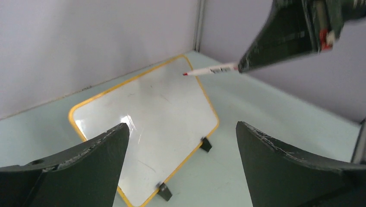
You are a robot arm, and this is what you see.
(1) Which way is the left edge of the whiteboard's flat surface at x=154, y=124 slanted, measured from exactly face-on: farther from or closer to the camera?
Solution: Closer
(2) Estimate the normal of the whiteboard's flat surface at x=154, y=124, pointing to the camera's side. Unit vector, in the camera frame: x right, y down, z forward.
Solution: (0.62, -0.19, -0.76)
